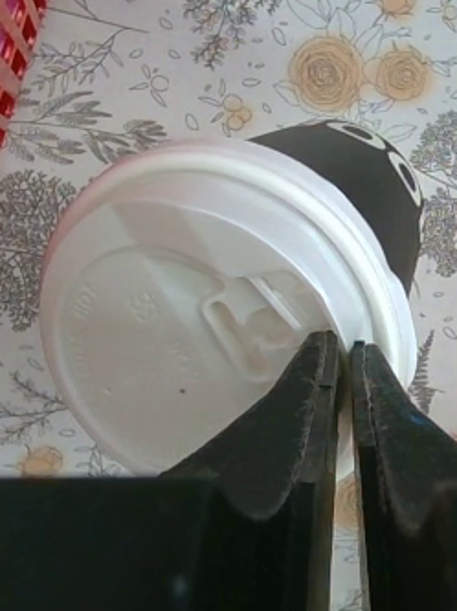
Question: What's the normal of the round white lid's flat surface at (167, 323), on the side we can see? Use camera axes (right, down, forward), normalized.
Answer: (-0.37, 0.45, -0.81)

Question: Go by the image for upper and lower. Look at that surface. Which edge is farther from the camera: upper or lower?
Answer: The lower edge.

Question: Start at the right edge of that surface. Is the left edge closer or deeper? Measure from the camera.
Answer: Deeper.

